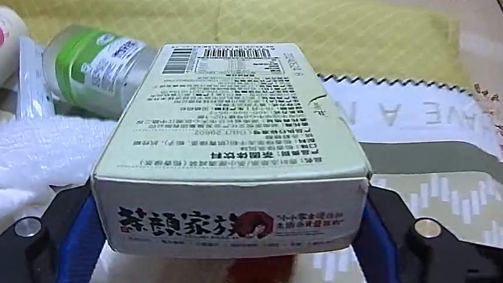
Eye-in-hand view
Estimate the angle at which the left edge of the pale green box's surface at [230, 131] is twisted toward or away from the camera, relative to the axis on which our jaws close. Away by 1 deg
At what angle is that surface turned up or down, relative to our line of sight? Up by 57 deg
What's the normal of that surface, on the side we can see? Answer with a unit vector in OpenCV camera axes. x=0.02, y=-0.82, z=-0.57
